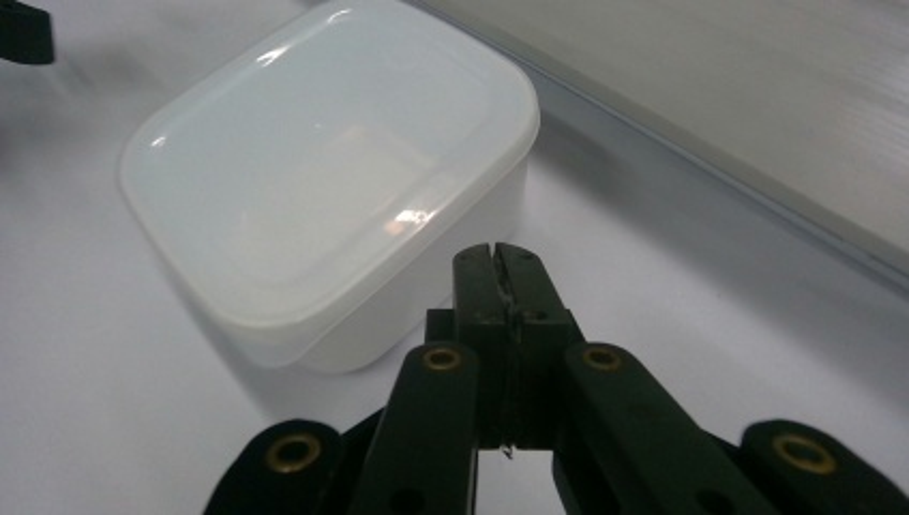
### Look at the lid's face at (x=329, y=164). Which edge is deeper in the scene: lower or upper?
The upper edge

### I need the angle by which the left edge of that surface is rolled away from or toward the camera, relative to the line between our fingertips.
Away from the camera by 7 degrees

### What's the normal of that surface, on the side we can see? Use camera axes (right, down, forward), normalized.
x=-0.12, y=-0.46, z=-0.88

